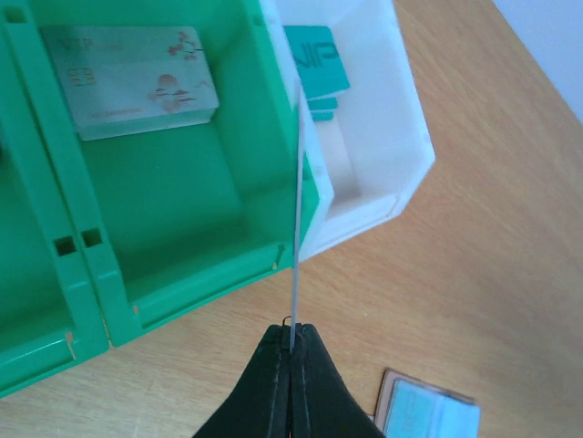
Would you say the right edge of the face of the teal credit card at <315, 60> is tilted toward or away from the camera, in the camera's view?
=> away from the camera
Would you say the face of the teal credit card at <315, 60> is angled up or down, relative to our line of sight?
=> up
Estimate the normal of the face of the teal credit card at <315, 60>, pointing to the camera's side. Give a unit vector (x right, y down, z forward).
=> [0.53, -0.08, -0.84]
